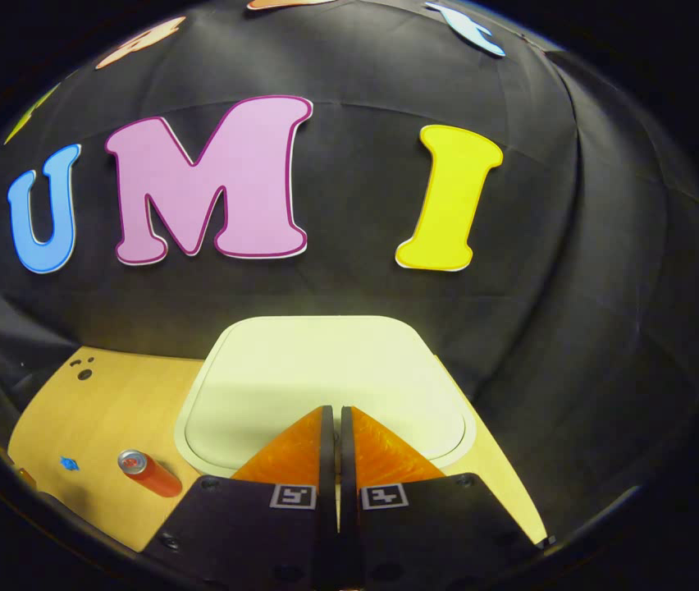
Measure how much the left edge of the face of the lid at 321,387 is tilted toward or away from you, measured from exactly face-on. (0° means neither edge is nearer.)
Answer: Toward by 1°.
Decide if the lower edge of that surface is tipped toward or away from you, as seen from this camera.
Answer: Toward.
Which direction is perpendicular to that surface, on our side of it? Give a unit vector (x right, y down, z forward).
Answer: x=0.06, y=-0.92, z=-0.38
